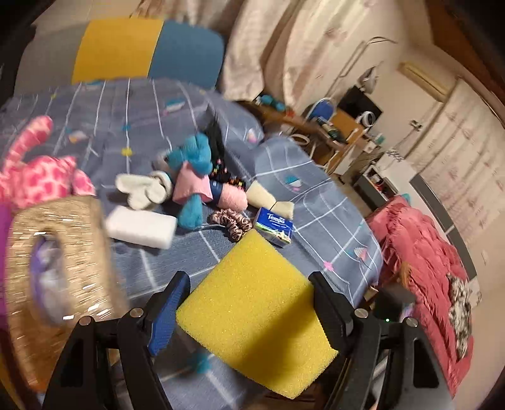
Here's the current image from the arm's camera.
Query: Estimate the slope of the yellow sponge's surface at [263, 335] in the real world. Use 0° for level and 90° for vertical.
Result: 24°
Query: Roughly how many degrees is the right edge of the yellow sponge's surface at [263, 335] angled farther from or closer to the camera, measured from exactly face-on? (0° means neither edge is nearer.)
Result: 16° farther
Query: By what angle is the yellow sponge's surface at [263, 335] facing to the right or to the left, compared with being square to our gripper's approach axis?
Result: 13° right
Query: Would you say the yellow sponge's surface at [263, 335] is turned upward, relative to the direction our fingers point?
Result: yes
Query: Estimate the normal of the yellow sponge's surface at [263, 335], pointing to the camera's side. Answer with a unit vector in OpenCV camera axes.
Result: [0.21, -0.44, -0.87]
